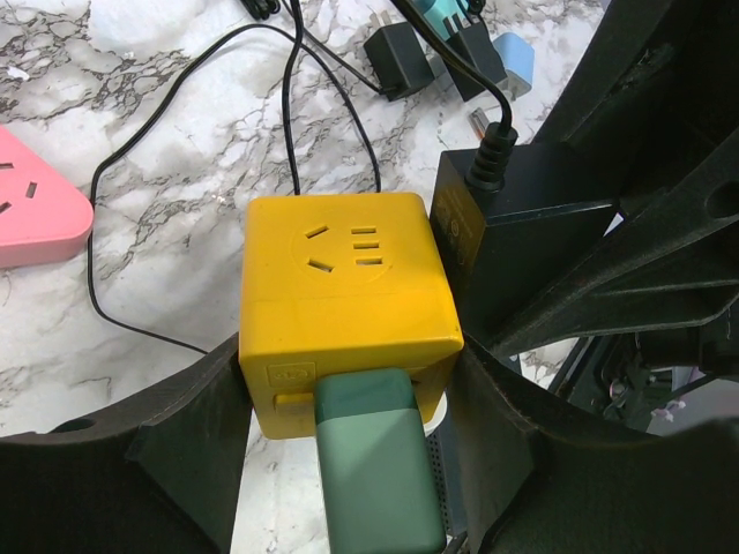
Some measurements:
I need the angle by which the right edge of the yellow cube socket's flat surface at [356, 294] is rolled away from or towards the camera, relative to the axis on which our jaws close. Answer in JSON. {"direction": "away", "degrees": 4}
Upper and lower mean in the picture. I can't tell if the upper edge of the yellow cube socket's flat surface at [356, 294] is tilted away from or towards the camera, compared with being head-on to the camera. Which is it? away
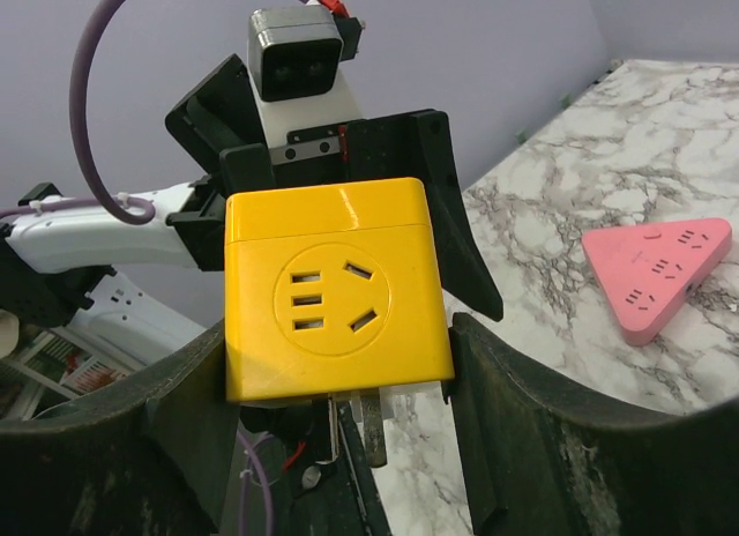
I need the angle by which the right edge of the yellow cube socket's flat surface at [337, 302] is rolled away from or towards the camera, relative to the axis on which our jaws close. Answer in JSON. {"direction": "away", "degrees": 1}
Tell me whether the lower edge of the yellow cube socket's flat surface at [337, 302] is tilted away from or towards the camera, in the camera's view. towards
